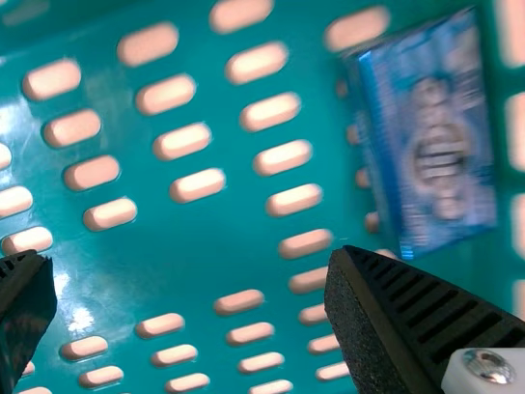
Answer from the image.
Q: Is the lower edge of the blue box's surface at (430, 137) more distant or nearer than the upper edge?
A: more distant
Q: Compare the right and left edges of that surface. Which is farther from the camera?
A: the right edge
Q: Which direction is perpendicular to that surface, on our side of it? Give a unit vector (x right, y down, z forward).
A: (0.13, 0.26, -0.96)
